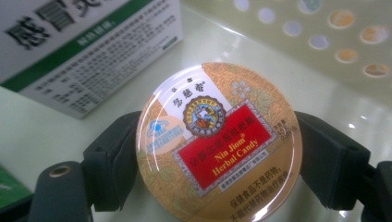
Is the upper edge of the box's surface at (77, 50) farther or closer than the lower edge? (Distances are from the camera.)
closer

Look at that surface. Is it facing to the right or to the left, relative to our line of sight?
right

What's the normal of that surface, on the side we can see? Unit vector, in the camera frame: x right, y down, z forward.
(0.68, 0.71, -0.21)

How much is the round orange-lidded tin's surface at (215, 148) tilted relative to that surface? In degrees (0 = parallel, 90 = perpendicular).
87 degrees

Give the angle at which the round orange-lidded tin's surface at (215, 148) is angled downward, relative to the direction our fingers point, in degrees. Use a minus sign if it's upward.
-33

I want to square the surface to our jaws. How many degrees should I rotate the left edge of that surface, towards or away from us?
turn it 3 degrees away from us

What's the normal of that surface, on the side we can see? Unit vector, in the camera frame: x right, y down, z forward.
(0.05, -0.26, -0.96)

